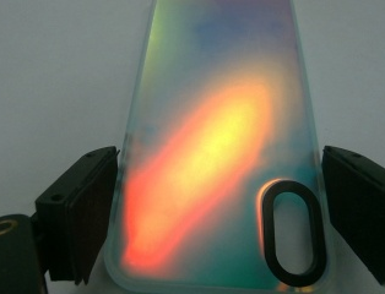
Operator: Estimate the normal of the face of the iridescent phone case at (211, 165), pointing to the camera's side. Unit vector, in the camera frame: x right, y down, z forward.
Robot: [0.02, -0.39, -0.92]
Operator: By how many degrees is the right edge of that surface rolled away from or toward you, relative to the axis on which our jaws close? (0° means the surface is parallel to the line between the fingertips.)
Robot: Away by 1°.
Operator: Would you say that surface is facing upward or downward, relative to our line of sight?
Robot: Up.
